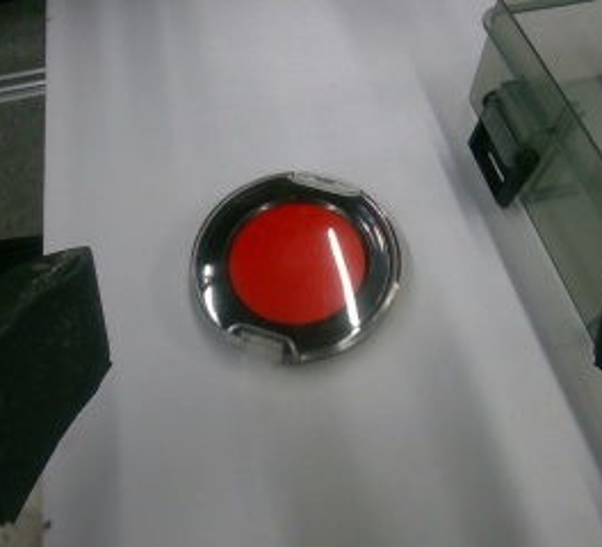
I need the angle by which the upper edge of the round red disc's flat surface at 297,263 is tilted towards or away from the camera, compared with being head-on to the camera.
away by 26°
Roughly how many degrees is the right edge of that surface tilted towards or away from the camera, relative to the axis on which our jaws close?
towards by 1°
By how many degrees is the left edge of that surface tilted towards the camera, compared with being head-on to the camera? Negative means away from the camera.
-3
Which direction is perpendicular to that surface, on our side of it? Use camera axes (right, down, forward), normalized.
x=-0.03, y=-0.42, z=-0.91
